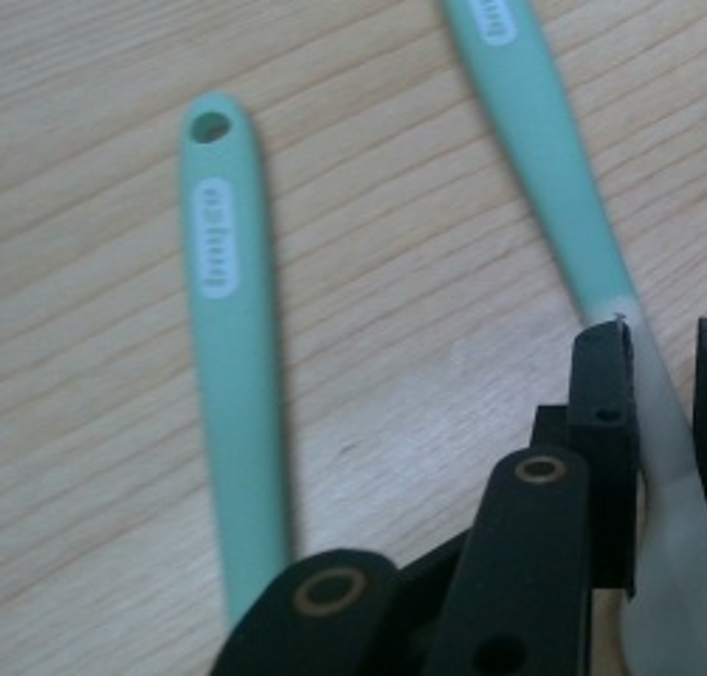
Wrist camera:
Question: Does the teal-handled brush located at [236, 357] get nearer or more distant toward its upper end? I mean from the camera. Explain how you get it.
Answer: Ends: upper [209, 93]; lower [264, 616]
Axis, lower to upper (right, down, forward): x=-0.13, y=-0.95, z=0.29
Result: more distant

